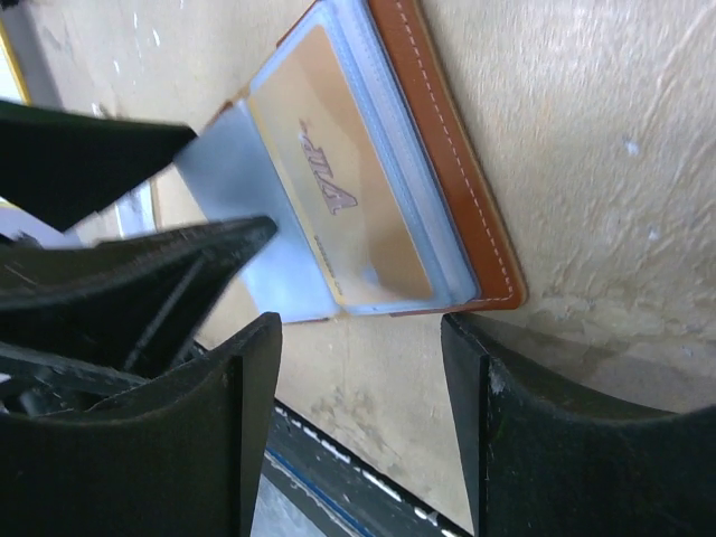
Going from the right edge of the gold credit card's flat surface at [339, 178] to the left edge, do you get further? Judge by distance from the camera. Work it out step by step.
Normal (right, down, forward): (-0.71, 0.41, -0.58)
Result: yep
